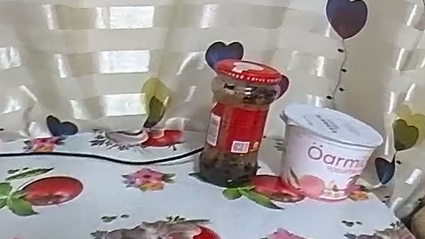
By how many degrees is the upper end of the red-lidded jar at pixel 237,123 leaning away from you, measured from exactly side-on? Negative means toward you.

-20

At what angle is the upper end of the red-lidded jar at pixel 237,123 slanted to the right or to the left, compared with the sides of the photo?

13° to the right.

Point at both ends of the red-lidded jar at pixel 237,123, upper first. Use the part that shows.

252,61 and 223,186

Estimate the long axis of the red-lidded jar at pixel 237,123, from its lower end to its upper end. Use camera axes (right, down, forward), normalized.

(0.16, -0.93, -0.33)

